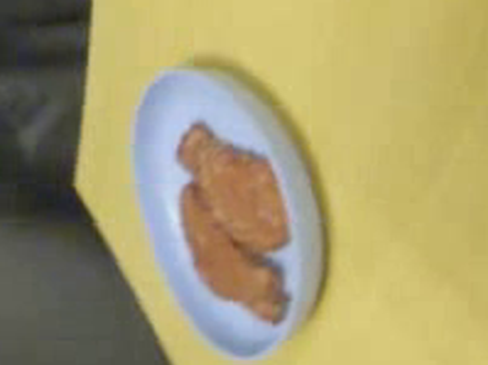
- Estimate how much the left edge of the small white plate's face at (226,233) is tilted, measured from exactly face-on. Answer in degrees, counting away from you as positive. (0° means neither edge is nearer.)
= 62
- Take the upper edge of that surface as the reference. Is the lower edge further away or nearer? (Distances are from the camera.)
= further away
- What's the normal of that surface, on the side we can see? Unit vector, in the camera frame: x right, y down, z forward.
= (-0.86, 0.15, -0.49)
